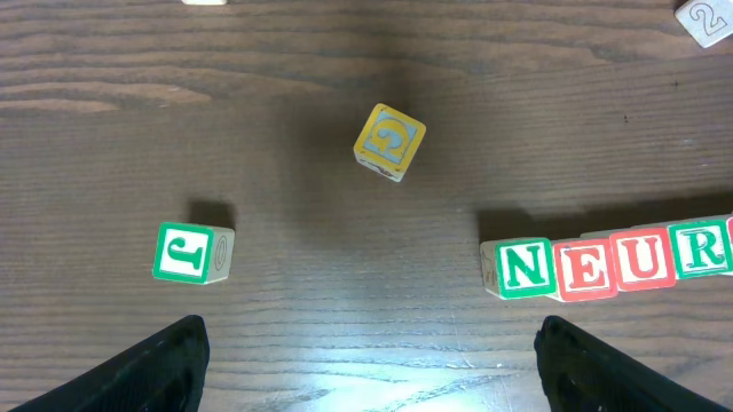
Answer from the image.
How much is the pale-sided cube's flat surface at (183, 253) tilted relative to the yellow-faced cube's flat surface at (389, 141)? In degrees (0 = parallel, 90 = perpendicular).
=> 2 deg.
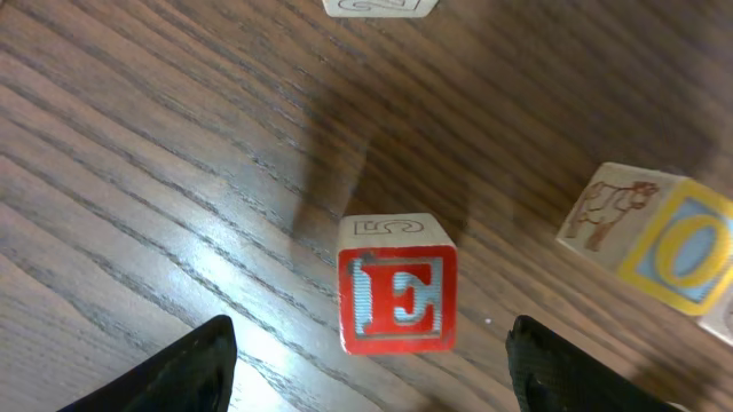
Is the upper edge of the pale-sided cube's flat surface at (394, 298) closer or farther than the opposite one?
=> Closer.
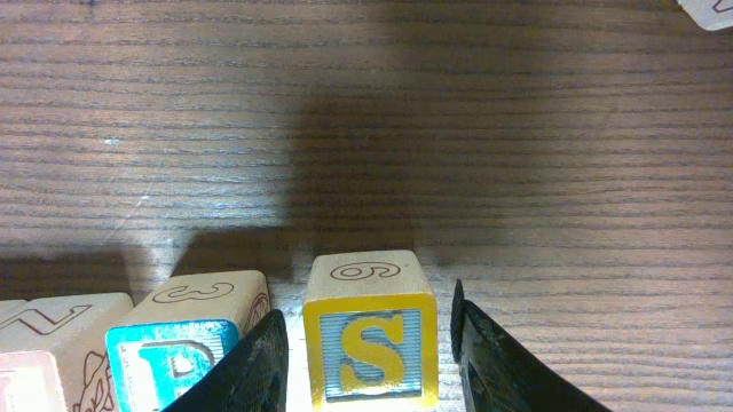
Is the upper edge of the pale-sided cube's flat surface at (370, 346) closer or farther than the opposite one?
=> Closer.
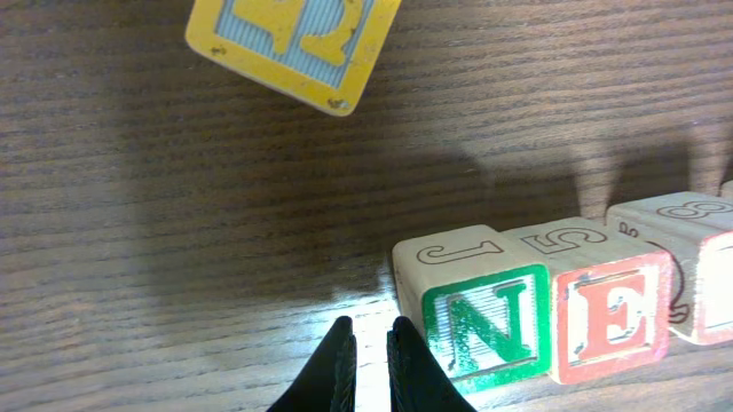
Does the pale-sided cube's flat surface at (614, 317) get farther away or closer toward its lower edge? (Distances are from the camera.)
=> Farther away.
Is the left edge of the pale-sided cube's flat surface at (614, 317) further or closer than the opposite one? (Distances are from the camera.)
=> Closer.
